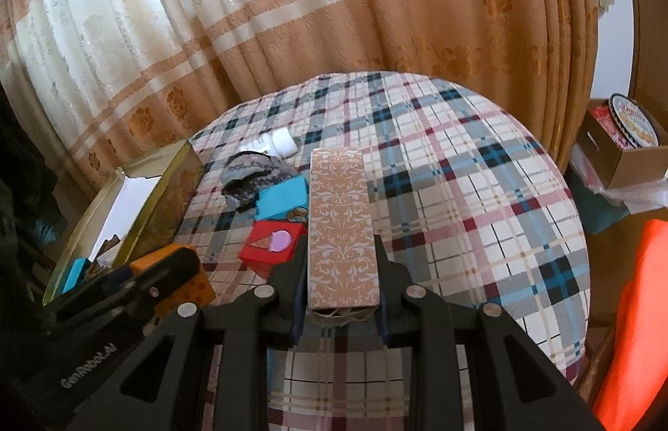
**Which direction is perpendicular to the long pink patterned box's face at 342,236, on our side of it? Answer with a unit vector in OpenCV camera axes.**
[-0.05, -0.53, -0.85]

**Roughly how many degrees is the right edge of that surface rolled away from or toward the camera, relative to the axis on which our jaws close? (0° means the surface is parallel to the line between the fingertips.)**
2° toward.

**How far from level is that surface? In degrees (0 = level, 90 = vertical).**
20°.

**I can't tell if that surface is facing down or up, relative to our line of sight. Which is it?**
Up.

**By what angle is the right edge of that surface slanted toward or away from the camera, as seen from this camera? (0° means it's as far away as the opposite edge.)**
1° toward.

